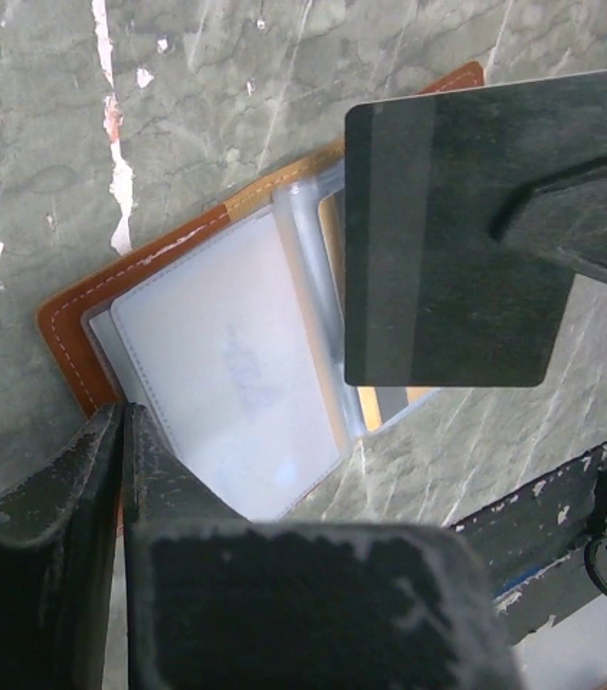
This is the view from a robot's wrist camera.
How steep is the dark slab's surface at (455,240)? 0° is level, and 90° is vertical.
44°.
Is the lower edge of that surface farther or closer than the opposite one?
Farther.
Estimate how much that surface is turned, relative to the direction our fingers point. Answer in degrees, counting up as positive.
12
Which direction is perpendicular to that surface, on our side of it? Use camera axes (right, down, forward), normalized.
[-0.02, 0.59, -0.80]
